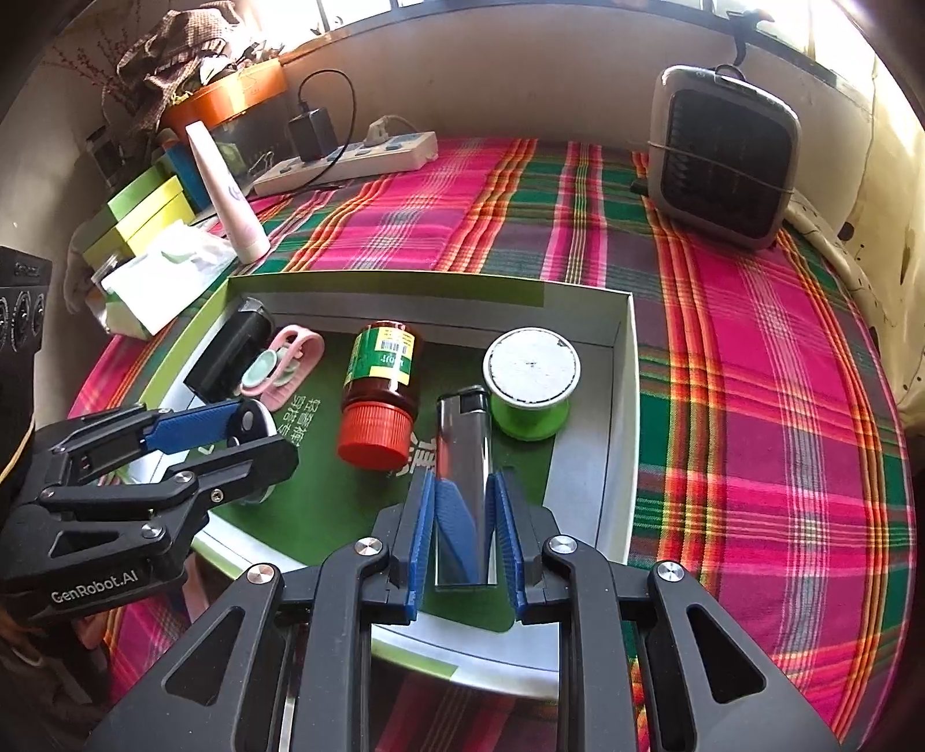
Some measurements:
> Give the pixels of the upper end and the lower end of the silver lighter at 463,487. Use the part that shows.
463,386 and 464,587
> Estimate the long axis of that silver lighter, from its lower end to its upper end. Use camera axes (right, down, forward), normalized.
x=0.00, y=-0.82, z=0.57
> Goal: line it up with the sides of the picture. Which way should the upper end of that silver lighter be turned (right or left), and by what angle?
0°
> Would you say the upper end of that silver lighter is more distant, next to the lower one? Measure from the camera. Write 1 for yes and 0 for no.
1
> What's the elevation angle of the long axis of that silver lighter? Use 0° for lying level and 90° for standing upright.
1°
